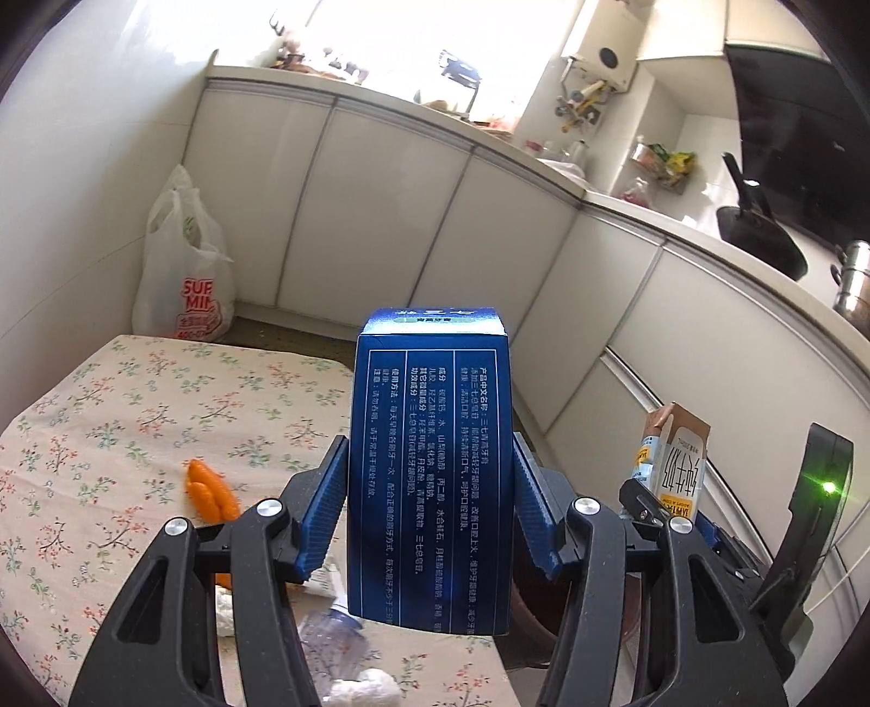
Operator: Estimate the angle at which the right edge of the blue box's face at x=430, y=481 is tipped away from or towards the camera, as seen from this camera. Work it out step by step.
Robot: Normal (right, down, forward): [-0.11, -0.36, -0.93]
Result: Towards by 7°
